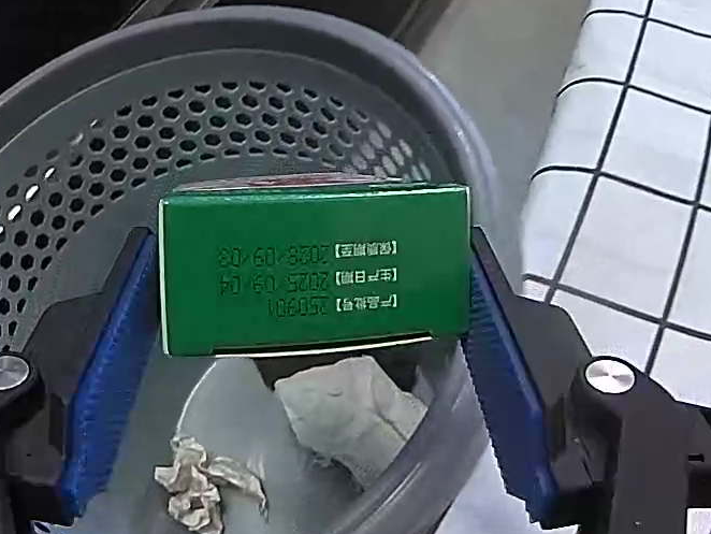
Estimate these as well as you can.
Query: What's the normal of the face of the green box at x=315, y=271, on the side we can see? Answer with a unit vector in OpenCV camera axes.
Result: [0.17, 0.13, -0.98]
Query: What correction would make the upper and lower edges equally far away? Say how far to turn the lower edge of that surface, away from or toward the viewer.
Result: turn it 8° toward the viewer
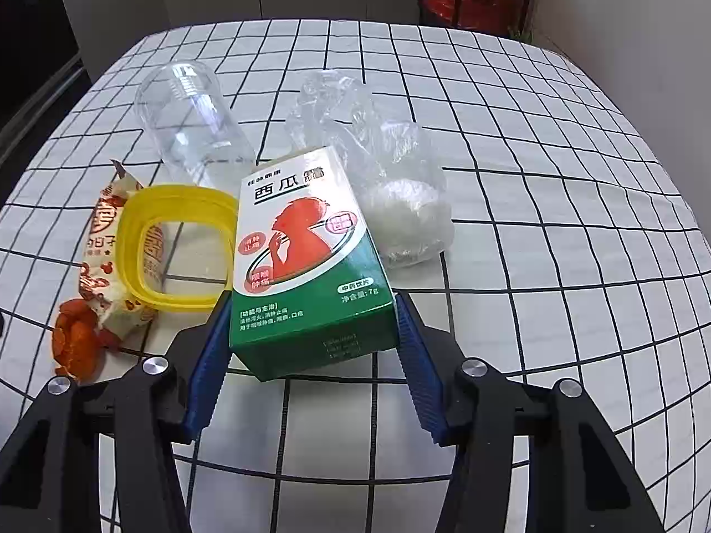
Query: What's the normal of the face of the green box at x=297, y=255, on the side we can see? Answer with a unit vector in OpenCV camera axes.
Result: [-0.14, -0.60, -0.79]
